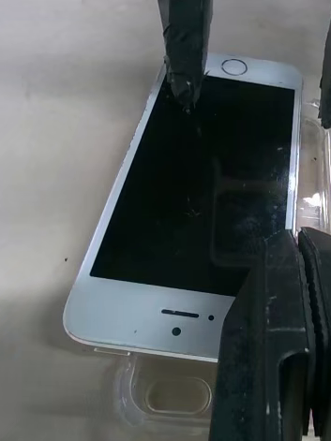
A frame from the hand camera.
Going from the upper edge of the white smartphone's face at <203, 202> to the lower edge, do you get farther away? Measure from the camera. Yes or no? no
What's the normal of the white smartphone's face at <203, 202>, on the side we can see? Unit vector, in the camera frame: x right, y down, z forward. [-0.11, -0.52, -0.85]
